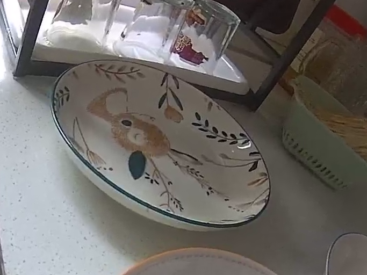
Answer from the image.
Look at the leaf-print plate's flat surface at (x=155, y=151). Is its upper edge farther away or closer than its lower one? Farther away
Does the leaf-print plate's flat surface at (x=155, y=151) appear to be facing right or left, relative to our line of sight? Right
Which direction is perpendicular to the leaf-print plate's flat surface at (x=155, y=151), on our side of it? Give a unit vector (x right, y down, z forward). [0.47, -0.72, -0.51]
